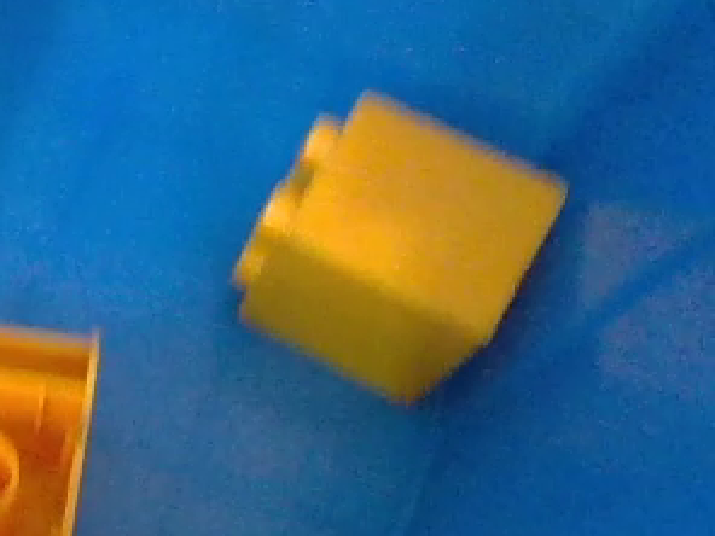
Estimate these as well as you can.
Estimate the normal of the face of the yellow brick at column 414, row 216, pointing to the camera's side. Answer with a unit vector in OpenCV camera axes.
[0.31, -0.49, -0.82]

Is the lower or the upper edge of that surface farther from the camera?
upper

